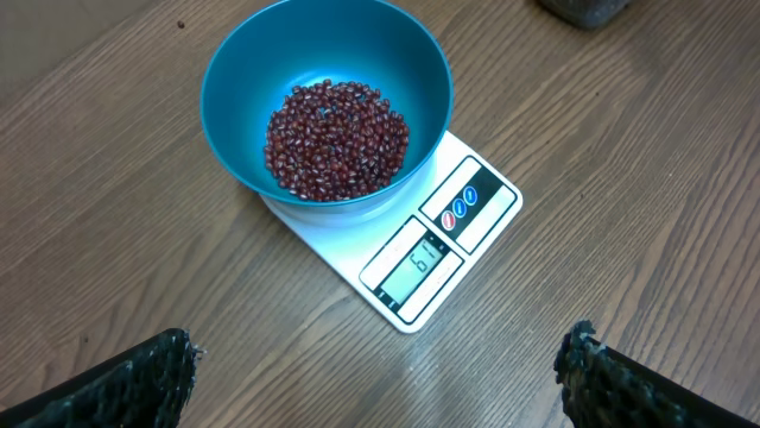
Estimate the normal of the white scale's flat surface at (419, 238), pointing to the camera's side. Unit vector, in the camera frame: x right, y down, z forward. x=0.07, y=-0.25, z=-0.97
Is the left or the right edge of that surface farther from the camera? right
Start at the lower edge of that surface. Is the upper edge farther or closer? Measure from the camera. farther
